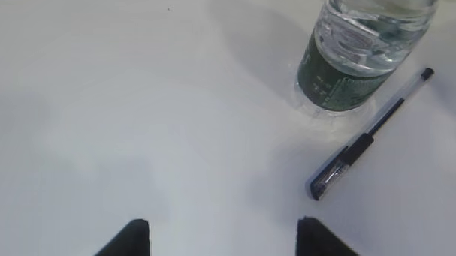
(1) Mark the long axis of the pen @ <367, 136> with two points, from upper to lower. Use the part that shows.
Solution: <431, 68> and <311, 196>
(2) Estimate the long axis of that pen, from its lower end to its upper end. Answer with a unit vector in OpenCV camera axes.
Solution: [0.70, -0.65, 0.29]
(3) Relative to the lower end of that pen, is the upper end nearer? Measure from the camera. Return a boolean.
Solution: false
